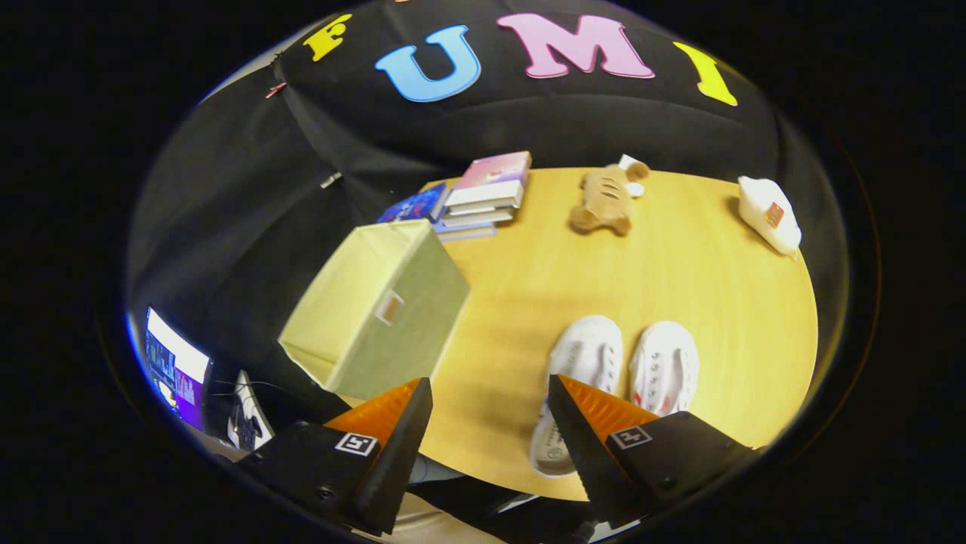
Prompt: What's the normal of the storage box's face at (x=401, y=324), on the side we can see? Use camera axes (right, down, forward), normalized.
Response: [0.88, 0.07, -0.47]

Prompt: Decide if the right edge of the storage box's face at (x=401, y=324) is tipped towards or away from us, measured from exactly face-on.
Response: Away.

